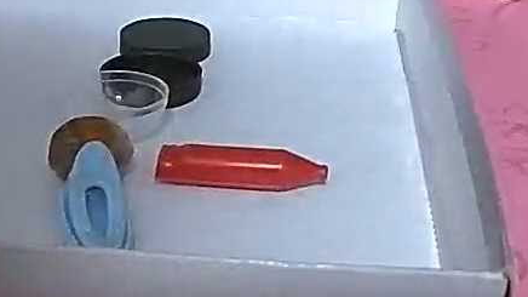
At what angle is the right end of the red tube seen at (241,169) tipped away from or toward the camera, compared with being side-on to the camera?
2° toward the camera.
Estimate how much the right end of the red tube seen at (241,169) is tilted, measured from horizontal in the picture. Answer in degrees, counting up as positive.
-4
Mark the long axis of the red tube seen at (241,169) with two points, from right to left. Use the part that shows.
(327,175) and (155,163)
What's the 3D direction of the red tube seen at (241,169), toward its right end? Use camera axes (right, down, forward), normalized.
[1.00, 0.07, 0.00]
